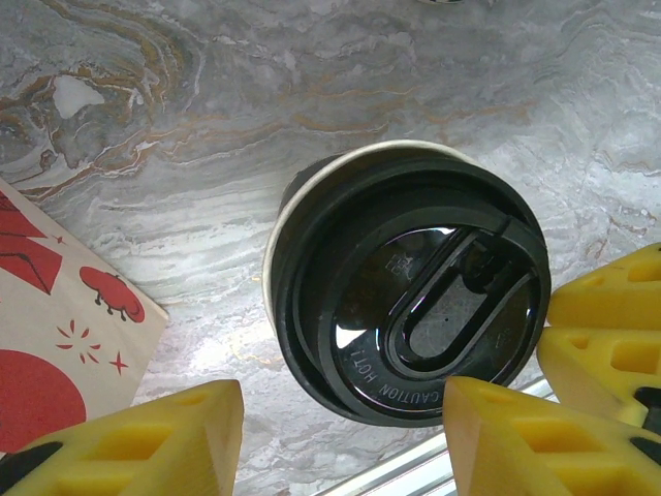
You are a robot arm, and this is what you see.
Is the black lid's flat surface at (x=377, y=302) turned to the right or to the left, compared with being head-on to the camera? To the right
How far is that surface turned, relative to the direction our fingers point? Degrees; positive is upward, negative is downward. 9
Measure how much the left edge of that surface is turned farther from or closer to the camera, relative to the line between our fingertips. 12 deg closer to the camera
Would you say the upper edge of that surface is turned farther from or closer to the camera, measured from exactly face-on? Closer to the camera
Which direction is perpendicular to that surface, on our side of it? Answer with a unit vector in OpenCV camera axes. x=0.19, y=0.28, z=-0.94
